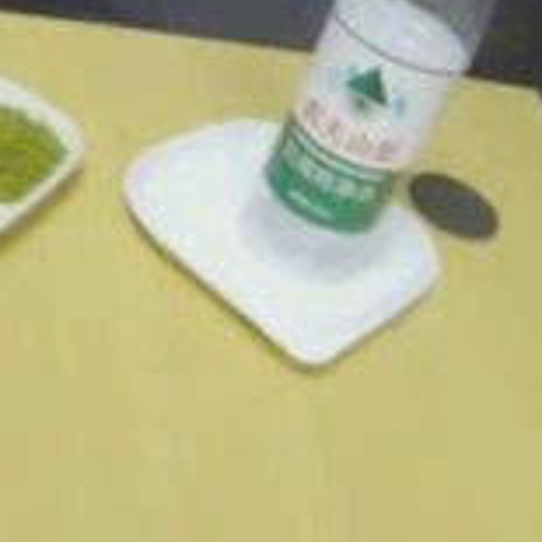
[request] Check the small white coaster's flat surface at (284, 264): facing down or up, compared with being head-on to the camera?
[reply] up
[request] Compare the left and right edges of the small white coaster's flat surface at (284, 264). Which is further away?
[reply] right
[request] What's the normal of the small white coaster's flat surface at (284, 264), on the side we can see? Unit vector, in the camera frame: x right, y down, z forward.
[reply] x=0.33, y=-0.68, z=-0.65
